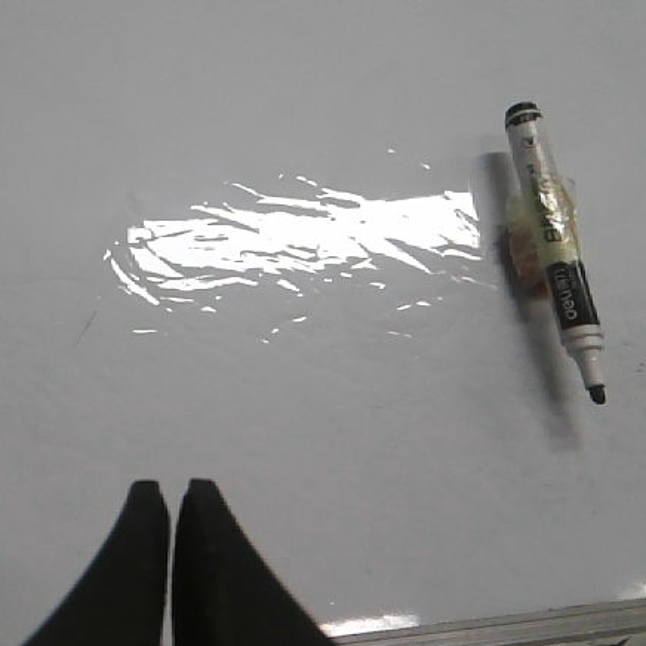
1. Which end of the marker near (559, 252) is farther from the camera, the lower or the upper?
The upper end.
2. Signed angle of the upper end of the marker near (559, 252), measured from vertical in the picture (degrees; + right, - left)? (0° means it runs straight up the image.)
-15
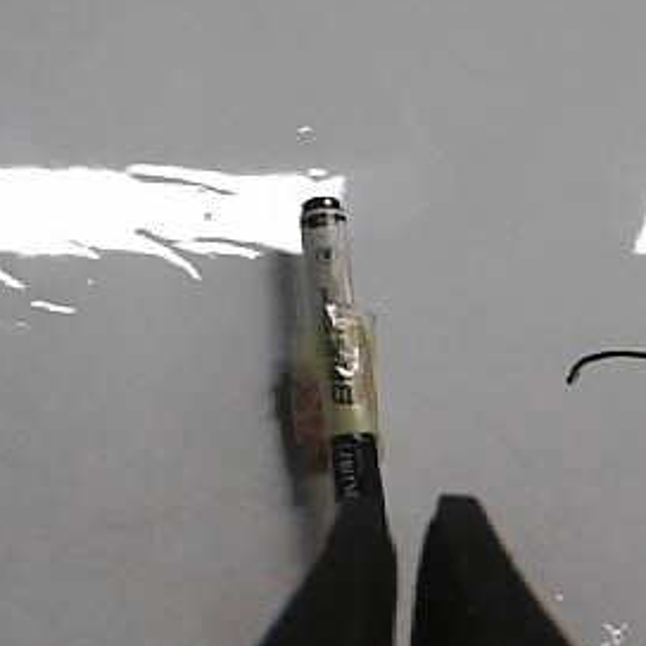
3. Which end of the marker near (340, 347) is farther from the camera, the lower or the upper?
The upper end.
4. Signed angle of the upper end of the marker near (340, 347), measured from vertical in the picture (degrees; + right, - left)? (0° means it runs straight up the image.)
-8
